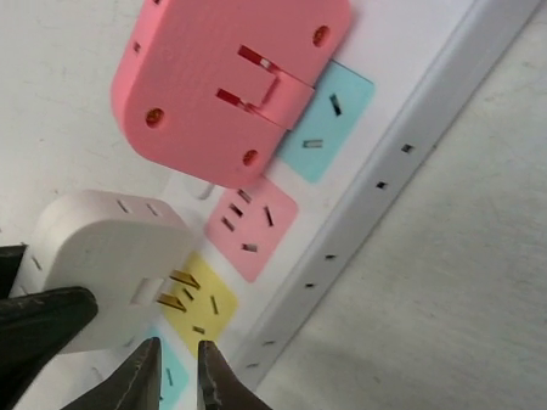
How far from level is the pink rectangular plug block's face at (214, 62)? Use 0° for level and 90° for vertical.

80 deg

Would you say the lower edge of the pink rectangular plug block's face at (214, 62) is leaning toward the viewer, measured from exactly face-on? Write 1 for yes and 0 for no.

0

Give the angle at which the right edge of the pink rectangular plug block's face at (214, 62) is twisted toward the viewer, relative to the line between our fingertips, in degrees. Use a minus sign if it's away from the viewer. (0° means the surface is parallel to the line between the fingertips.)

-25

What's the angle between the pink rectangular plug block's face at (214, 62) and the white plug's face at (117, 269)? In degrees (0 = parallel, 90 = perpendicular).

12 deg

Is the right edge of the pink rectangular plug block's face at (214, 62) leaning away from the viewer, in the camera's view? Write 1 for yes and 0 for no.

1

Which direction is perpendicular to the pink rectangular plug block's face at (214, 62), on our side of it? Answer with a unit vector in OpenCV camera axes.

(0.52, 0.50, -0.69)

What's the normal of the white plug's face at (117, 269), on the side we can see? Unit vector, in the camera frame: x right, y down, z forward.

(0.64, 0.56, -0.53)

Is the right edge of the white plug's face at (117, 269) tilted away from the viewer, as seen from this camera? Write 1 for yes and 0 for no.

1

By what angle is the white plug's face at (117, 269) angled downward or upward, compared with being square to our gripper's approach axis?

2 deg down

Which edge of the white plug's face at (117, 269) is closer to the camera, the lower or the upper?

Upper

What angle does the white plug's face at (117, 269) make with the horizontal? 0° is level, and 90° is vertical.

88 deg

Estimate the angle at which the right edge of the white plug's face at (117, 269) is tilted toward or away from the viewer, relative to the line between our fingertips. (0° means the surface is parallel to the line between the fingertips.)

34 deg away

